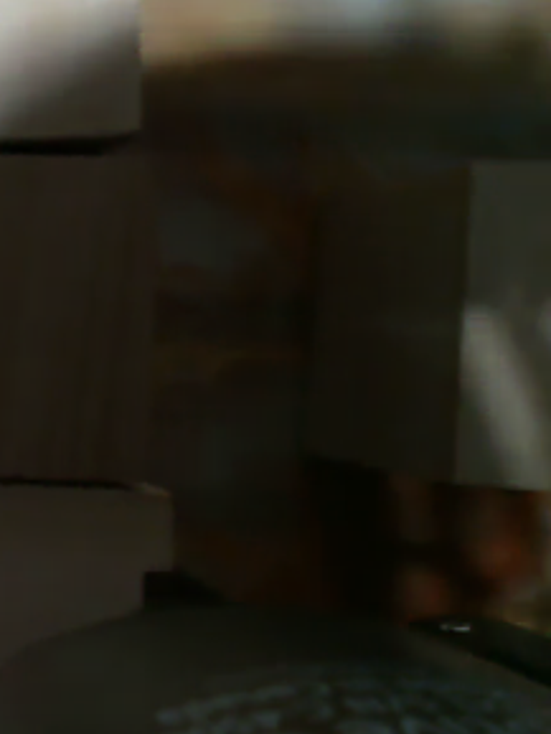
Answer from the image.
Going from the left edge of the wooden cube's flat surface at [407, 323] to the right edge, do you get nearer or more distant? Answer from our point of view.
Nearer
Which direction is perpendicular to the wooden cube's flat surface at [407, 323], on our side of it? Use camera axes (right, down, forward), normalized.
x=-0.91, y=-0.07, z=-0.41
